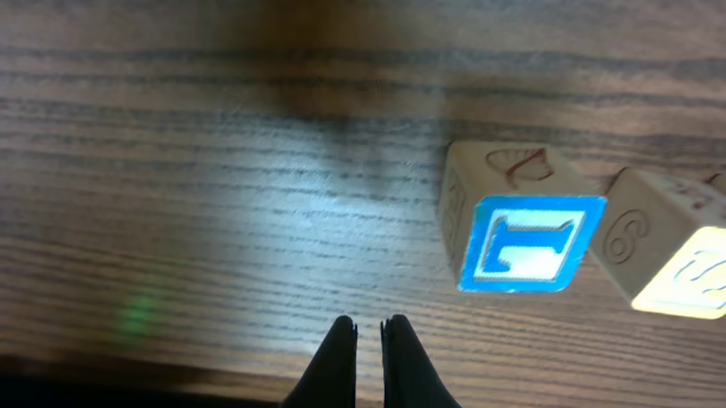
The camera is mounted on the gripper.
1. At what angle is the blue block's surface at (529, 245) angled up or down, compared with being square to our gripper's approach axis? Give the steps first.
Normal (right, down, forward): x=0.00, y=0.55, z=-0.84
Fingers: x=0.01, y=-0.44, z=0.90
Result: Down by 7°.
